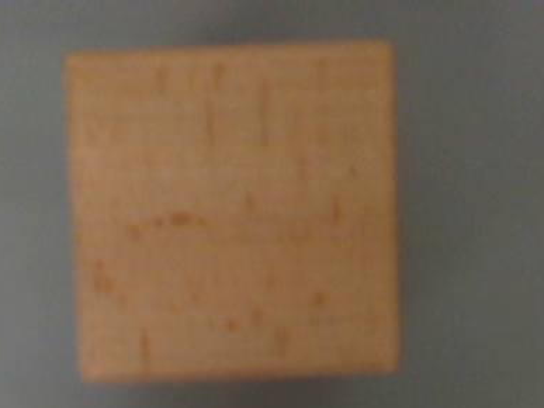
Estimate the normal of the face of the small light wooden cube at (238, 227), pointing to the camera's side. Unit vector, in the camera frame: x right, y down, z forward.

[0.05, -0.10, -0.99]

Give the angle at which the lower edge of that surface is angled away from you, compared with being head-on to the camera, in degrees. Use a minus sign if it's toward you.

-4

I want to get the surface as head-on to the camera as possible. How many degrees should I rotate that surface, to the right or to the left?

turn it to the left by 1 degree

